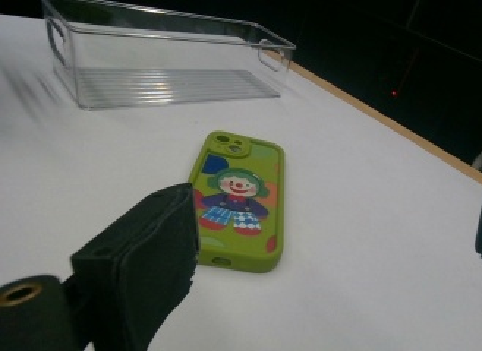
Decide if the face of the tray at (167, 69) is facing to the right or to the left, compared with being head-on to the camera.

Right

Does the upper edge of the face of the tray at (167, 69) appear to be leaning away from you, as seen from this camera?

Nope

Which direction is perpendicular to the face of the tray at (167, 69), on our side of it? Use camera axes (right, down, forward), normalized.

[0.53, 0.67, -0.51]

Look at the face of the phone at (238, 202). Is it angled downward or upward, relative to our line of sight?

Up

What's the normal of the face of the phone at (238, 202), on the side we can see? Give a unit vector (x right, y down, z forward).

[0.17, -0.79, -0.58]

